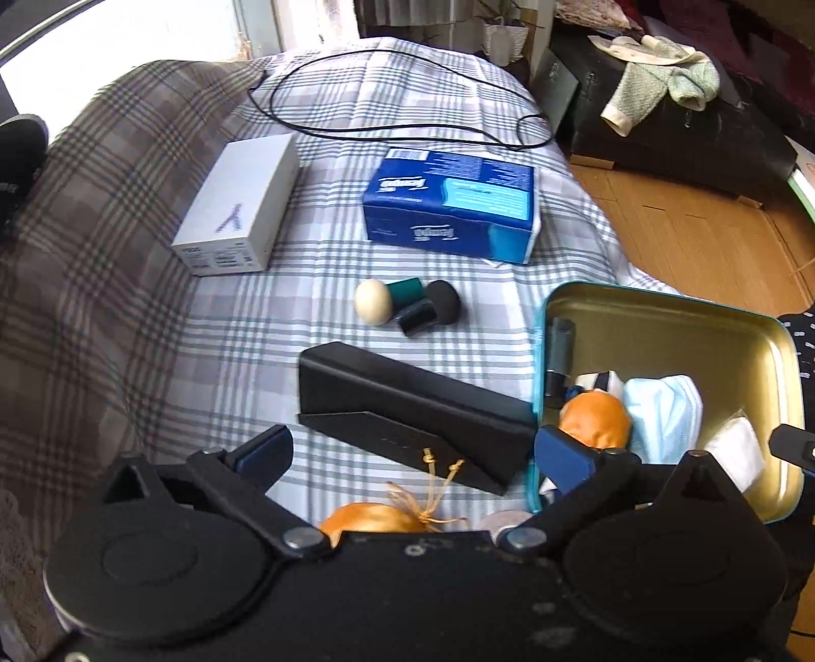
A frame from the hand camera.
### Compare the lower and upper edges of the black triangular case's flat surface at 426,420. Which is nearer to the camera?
upper

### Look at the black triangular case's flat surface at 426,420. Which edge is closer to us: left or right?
right

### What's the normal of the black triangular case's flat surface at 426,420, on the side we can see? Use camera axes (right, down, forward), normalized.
(-0.30, 0.38, -0.87)

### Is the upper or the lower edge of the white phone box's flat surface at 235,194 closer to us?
lower

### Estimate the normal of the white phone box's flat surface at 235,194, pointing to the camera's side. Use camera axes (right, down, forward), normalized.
(-0.03, -0.49, -0.87)

